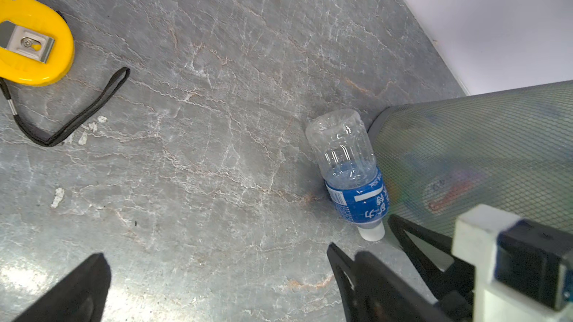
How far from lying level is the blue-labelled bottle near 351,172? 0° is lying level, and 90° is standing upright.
2°

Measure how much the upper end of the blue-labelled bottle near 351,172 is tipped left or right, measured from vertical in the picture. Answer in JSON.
{"direction": "left", "degrees": 19}

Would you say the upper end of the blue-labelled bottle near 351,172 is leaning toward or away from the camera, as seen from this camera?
Toward

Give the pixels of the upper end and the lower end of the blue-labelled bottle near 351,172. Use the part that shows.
330,112 and 375,240

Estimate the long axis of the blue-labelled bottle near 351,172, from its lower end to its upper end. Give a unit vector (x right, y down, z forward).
(-0.35, -0.87, -0.36)

